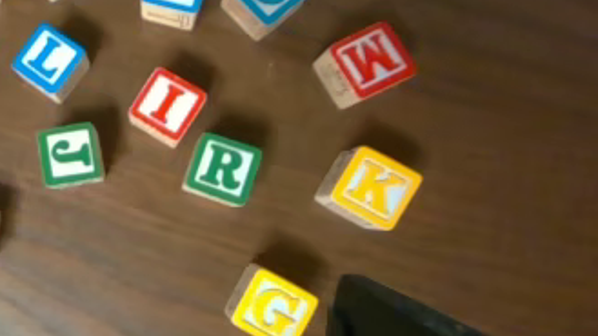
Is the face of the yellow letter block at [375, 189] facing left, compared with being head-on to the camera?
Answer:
no
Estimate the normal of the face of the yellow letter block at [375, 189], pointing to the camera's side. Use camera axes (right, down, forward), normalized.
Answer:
[0.19, -0.07, -0.98]
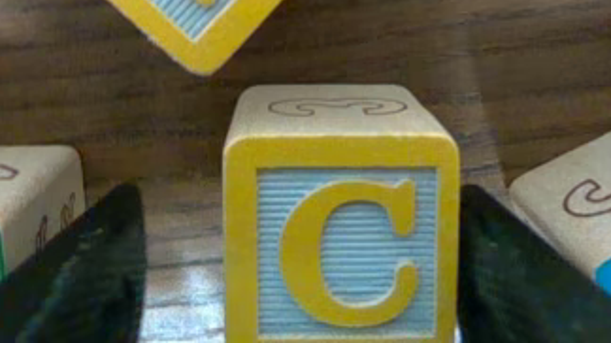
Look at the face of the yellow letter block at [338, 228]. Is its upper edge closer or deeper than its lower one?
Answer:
closer
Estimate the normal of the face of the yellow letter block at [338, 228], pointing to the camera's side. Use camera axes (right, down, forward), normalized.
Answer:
[0.02, 0.33, -0.94]
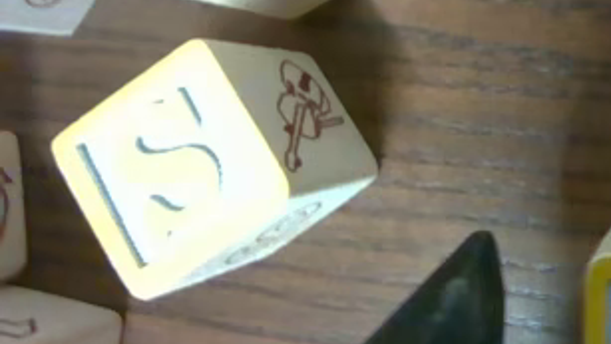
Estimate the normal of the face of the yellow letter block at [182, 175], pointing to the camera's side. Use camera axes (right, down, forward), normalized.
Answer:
[-0.53, 0.09, -0.85]
